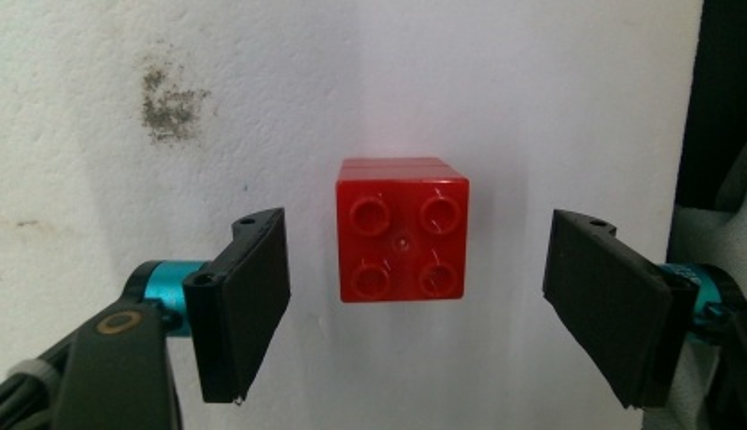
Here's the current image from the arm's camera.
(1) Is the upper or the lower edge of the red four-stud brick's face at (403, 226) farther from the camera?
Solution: The lower edge.
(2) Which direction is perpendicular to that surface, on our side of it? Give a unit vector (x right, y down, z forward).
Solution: [0.03, 0.24, -0.97]
